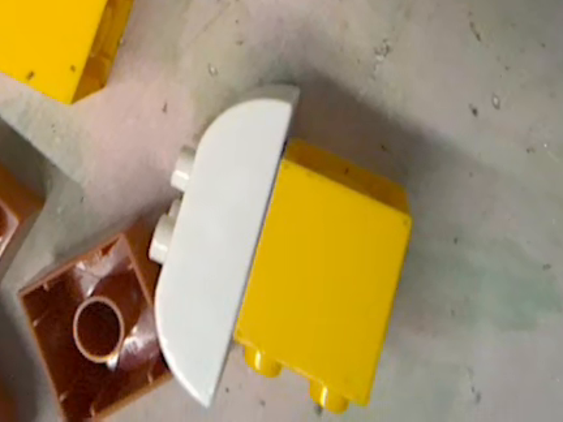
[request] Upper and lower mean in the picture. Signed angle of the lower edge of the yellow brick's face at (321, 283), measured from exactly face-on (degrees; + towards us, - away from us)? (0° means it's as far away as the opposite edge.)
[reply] -17
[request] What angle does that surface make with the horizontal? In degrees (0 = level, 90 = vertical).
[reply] 2 deg
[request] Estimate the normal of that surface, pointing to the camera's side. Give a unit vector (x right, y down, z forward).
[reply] (-0.04, 0.23, -0.97)
